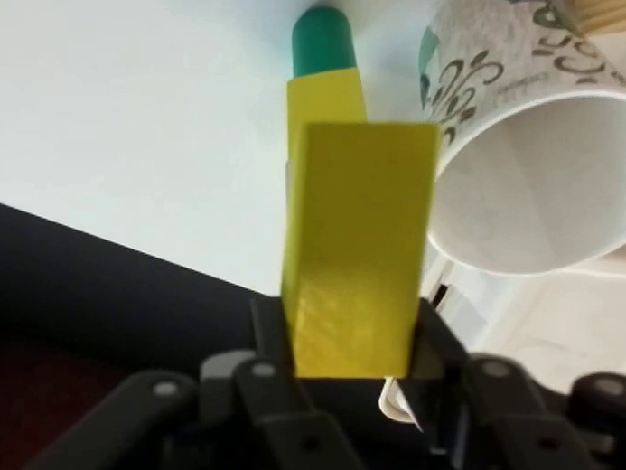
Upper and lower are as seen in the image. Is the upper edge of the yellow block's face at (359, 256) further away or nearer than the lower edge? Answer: Nearer
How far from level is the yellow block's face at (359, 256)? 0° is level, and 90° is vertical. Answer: 33°
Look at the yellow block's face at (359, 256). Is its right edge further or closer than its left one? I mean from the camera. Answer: Further
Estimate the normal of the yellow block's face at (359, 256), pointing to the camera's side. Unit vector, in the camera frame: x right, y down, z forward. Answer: (0.11, 0.20, -0.97)
